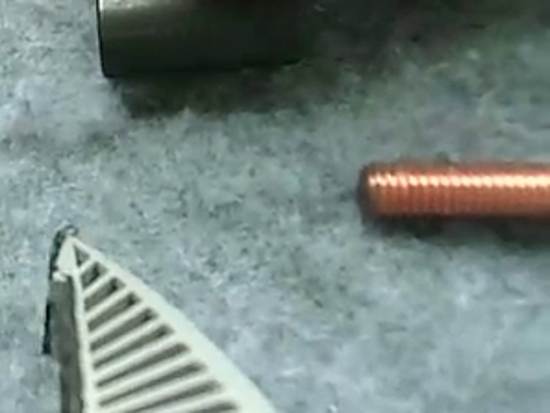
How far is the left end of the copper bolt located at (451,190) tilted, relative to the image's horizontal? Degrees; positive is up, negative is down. 0
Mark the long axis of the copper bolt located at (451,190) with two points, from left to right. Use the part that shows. (360,190) and (549,191)
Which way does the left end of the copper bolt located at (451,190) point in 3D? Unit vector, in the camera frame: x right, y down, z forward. x=-1.00, y=0.00, z=0.00
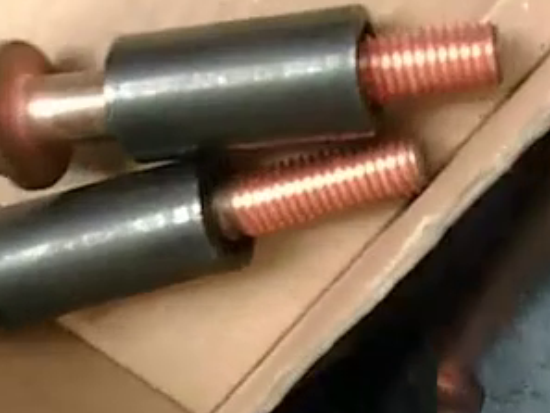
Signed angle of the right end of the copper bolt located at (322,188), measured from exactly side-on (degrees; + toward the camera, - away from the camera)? 12
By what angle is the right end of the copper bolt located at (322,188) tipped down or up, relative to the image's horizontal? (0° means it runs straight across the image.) up by 15°
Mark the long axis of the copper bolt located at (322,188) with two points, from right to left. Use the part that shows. (424,161) and (215,217)
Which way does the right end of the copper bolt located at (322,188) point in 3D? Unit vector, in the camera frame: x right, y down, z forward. x=0.93, y=-0.26, z=-0.25
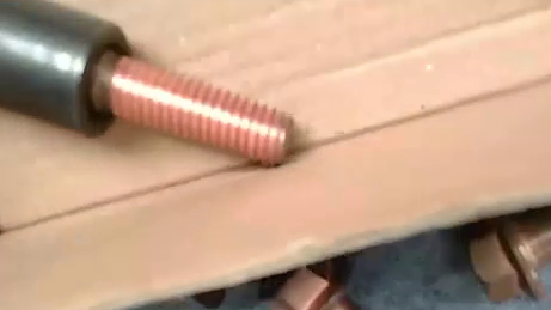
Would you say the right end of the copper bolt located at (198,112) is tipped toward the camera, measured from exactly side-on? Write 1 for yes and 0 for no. 1
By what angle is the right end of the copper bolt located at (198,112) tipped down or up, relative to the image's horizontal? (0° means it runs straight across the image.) down by 19°
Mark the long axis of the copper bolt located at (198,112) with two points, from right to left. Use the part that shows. (290,144) and (93,76)
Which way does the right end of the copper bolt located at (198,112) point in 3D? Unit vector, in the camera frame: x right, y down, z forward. x=0.94, y=0.30, z=-0.14
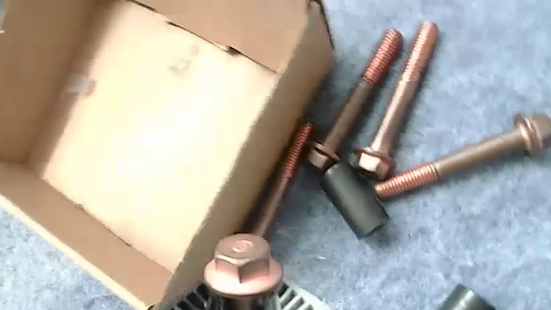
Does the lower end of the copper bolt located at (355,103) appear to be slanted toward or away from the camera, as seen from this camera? toward the camera
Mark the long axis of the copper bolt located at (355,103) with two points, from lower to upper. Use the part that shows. (316,166) and (399,32)
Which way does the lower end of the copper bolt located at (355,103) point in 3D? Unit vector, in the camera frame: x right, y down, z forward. x=-0.52, y=0.84, z=-0.14
